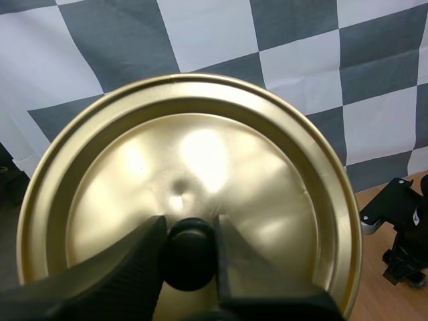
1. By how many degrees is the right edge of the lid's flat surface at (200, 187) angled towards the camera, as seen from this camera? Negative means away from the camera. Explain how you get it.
Normal (right, down, forward): (-0.03, -0.11, -0.99)
Result: 5
